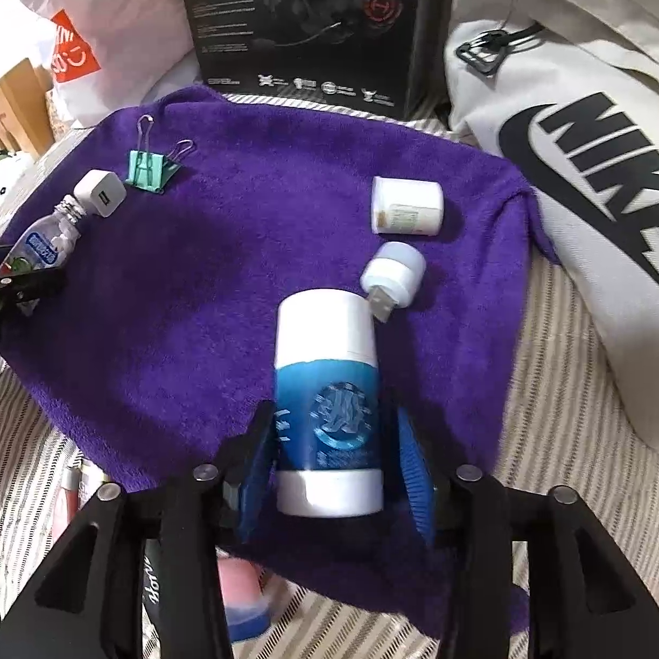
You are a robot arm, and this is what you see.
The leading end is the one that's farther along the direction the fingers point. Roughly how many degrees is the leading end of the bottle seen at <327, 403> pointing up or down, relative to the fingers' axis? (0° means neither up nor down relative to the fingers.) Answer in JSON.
{"direction": "up", "degrees": 51}

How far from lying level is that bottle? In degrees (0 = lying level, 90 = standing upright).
0°

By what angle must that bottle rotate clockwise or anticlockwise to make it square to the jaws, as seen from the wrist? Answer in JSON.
{"turn": "anticlockwise", "degrees": 1}

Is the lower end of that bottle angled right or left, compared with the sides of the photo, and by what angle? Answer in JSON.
{"direction": "left", "degrees": 1}

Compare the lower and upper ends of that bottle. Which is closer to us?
lower

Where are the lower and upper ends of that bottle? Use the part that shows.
<324, 517> and <330, 289>

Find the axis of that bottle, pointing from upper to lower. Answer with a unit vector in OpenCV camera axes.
x=-0.03, y=0.92, z=-0.39

